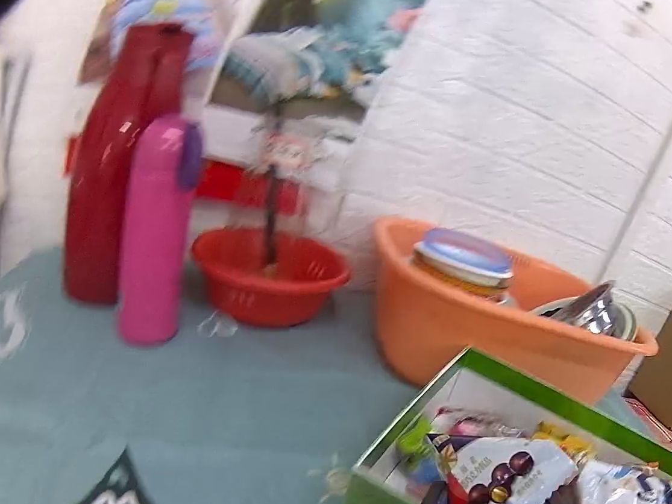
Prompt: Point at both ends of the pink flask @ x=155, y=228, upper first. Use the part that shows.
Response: x=175, y=114 and x=149, y=345

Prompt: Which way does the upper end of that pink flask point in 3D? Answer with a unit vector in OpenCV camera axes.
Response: (0.24, -0.91, -0.33)

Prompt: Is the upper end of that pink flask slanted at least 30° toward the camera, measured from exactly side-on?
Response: Nope

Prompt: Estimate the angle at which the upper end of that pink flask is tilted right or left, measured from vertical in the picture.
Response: Right by 6°

